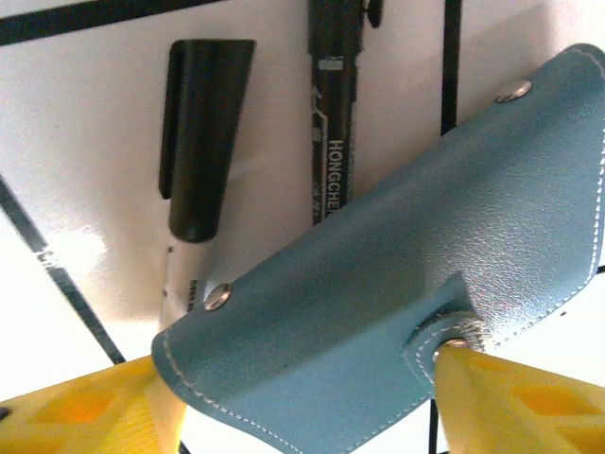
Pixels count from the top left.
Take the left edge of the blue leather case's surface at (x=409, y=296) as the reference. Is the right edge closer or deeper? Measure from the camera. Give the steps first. Normal (right, down, forward): [0.30, 0.45, -0.84]
Result: deeper
